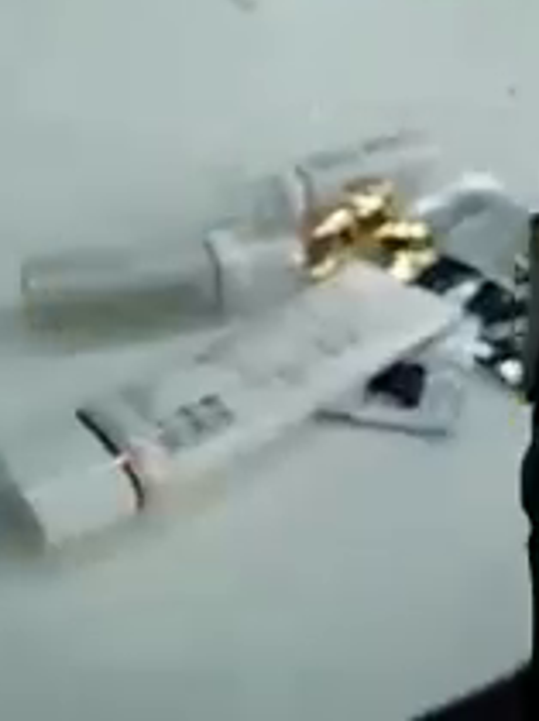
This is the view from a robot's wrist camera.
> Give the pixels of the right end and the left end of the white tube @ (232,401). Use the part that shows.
(427,273) and (21,500)
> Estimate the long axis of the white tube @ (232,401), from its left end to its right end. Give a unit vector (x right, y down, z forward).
(0.71, -0.43, 0.56)
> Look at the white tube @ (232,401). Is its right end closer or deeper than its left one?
deeper
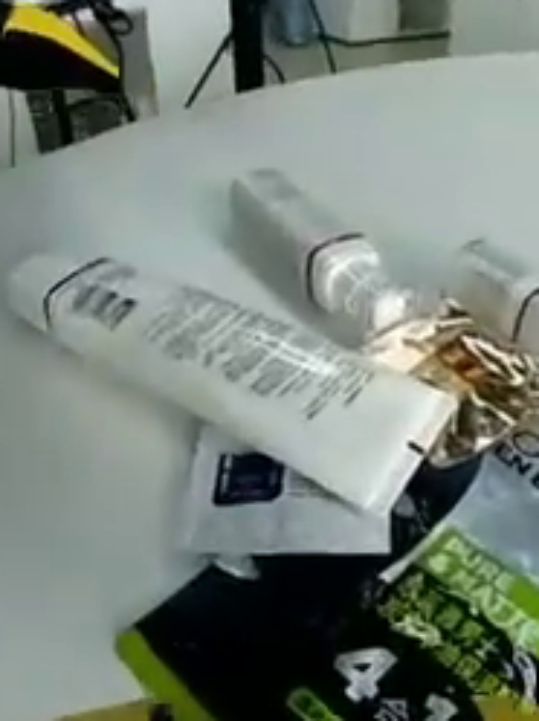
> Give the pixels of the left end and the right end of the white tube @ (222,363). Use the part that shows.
(14,266) and (430,462)
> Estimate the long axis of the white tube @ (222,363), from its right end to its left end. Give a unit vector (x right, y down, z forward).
(-0.84, -0.39, 0.37)
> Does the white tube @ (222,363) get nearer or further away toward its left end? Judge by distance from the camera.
further away
